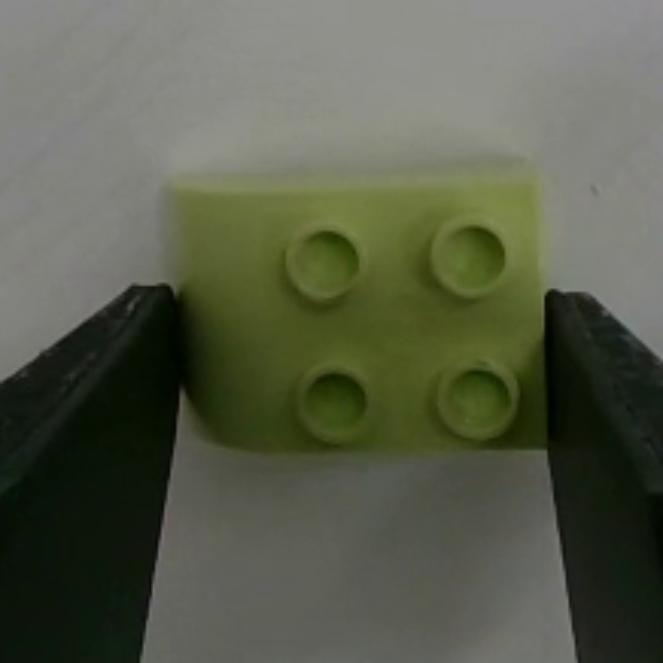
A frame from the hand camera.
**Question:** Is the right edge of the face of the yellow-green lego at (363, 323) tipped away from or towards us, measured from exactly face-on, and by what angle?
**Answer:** Towards by 7 deg.

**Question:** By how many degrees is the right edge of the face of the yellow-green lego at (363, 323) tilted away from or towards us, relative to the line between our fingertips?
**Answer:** Towards by 5 deg.

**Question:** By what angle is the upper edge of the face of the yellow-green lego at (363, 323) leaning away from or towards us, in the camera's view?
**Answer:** Towards by 11 deg.

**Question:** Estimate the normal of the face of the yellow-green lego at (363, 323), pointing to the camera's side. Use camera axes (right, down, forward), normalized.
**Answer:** (-0.14, 0.20, -0.97)

